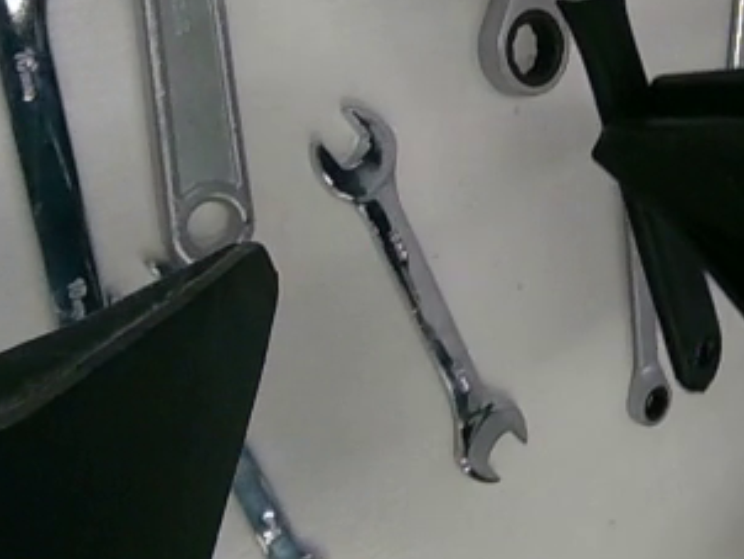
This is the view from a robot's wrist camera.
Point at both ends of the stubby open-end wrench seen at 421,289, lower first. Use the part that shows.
511,474 and 334,108

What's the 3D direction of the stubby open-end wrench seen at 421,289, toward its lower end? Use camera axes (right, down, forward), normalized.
(0.40, 0.79, 0.46)

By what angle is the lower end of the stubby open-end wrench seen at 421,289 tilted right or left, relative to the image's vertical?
Right by 26°.

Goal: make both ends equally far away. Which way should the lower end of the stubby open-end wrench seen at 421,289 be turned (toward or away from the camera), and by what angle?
Turn it toward the camera by 30°.

